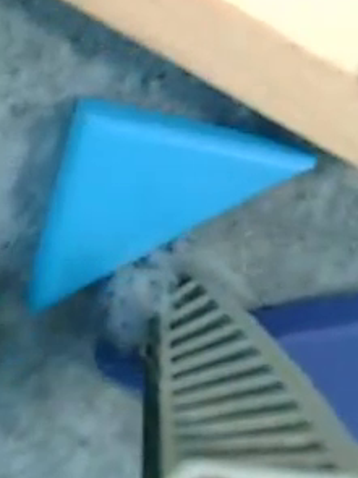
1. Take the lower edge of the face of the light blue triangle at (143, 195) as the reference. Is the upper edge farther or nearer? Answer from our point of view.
nearer
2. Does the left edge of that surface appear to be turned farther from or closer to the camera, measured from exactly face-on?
closer
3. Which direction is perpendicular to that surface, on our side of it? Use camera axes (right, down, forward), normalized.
x=0.20, y=0.58, z=-0.79
